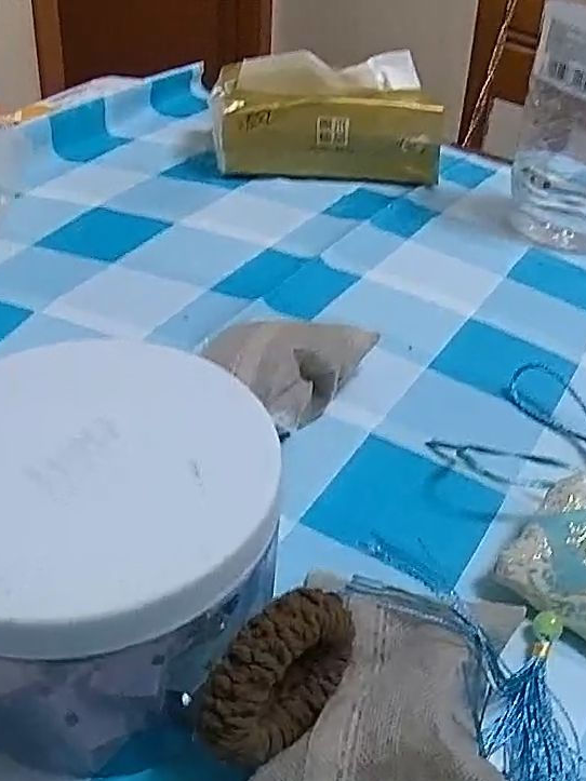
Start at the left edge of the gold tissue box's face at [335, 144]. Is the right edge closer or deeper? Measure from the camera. Deeper.
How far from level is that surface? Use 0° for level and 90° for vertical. 83 degrees.
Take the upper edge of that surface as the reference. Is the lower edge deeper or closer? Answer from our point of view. Deeper.
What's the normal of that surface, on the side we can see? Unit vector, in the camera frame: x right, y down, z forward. [0.09, 0.51, -0.86]
